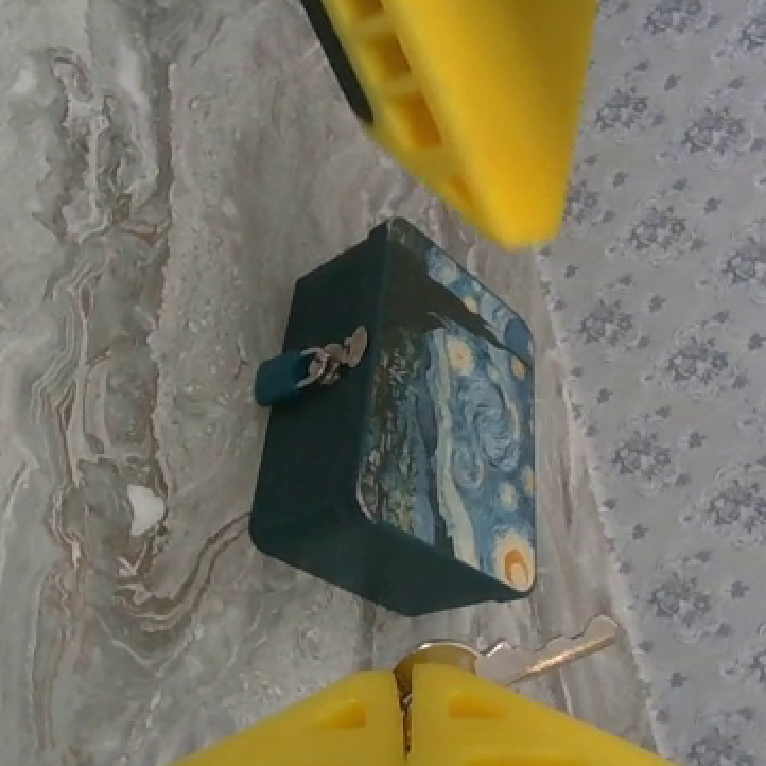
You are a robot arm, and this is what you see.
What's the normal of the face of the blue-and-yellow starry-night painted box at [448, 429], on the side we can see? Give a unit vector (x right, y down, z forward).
x=0.72, y=-0.33, z=-0.61
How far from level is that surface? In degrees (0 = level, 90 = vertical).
1°
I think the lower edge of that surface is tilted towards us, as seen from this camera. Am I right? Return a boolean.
true
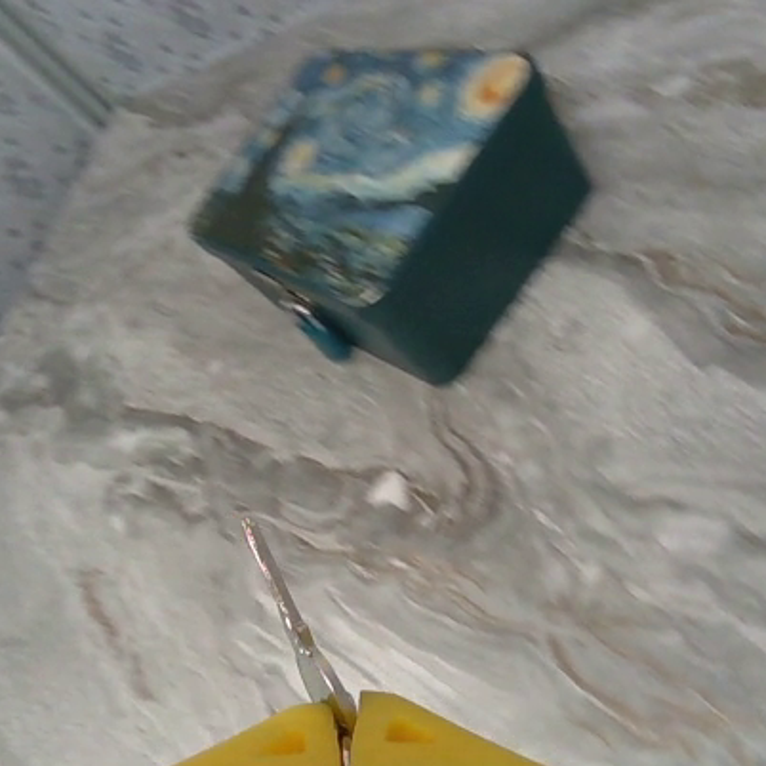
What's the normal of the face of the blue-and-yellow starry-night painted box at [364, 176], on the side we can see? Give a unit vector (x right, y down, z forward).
x=-0.54, y=-0.48, z=-0.69
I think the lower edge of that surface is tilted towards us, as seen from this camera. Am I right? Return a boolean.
true
